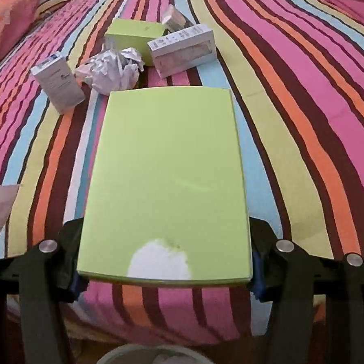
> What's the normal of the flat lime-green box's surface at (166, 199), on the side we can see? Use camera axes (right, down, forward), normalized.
(0.02, -0.40, -0.92)
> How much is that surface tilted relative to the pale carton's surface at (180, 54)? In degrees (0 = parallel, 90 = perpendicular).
78 degrees
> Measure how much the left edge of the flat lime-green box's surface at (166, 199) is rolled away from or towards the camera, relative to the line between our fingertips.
2 degrees away
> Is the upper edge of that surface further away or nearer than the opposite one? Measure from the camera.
further away
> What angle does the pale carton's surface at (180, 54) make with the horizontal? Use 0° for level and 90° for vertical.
90 degrees
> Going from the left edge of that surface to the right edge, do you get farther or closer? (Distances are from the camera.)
farther
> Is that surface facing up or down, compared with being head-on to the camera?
down
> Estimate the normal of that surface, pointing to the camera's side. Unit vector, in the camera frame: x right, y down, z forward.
(0.33, 0.76, -0.56)
